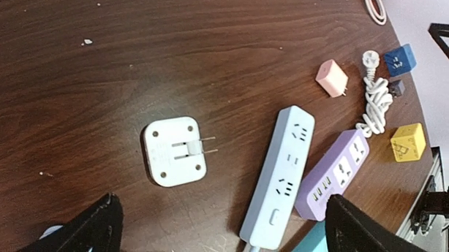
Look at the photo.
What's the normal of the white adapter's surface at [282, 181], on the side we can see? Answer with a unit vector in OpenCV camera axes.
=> [0.44, -0.12, -0.89]
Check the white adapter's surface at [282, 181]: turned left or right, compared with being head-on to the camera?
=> Right.
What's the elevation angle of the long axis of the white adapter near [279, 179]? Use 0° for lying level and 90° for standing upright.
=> 0 deg.
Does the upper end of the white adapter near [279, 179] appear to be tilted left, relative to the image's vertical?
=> No.
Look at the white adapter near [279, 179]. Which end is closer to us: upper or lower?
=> Lower.
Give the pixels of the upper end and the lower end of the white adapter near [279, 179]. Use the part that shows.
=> [299, 107] and [254, 251]
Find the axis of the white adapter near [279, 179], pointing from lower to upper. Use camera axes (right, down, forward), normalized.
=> [0.34, -0.90, 0.29]
